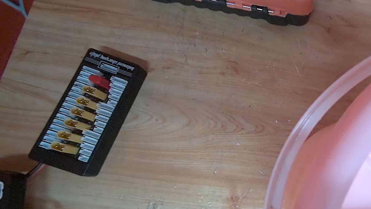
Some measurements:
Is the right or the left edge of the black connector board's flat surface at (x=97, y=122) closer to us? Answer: Right.
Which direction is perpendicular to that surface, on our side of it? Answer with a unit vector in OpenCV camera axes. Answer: (-0.36, -0.34, -0.87)
